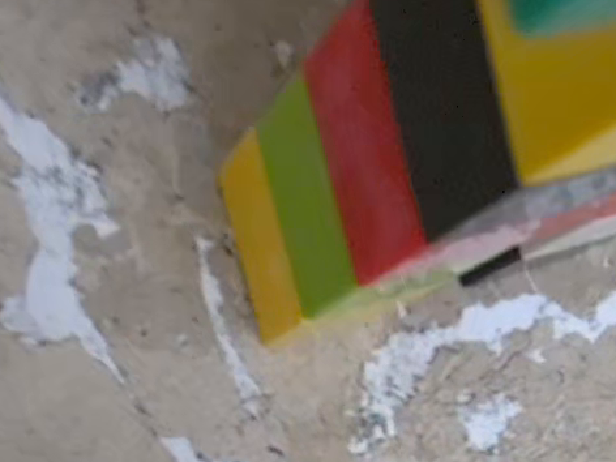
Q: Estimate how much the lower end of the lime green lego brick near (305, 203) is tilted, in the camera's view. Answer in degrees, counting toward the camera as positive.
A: 6
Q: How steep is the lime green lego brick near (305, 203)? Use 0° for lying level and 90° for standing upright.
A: 6 degrees
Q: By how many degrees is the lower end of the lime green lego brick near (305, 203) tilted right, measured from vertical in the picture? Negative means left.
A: 13
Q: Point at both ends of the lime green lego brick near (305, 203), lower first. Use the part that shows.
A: (331, 313) and (277, 83)
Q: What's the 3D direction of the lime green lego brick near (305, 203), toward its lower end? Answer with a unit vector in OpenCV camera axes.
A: x=0.28, y=0.96, z=-0.08
